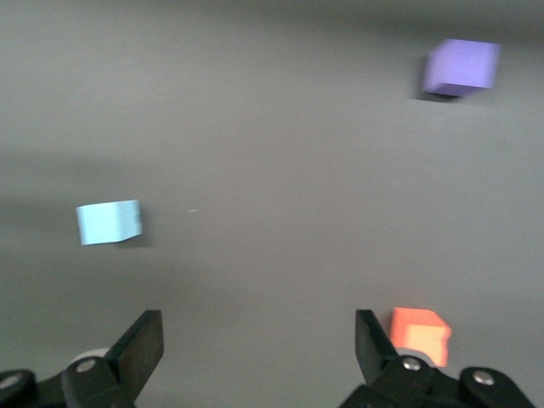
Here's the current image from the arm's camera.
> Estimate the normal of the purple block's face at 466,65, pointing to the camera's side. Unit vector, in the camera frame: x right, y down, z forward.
x=-0.05, y=0.08, z=-1.00
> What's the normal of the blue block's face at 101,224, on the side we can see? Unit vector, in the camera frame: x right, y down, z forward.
x=-0.04, y=0.11, z=-0.99
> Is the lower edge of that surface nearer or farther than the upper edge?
Farther.
